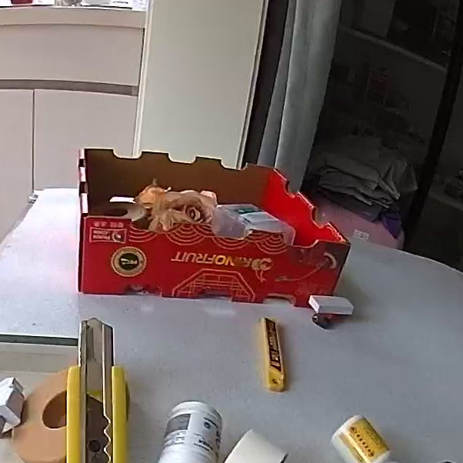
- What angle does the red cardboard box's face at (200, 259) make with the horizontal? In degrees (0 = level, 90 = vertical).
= 89 deg
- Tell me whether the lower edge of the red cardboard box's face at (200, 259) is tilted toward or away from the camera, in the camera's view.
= away from the camera
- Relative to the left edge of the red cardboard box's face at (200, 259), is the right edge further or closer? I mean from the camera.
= further
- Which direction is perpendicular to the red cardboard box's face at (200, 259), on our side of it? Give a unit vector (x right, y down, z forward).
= x=0.26, y=0.46, z=-0.85
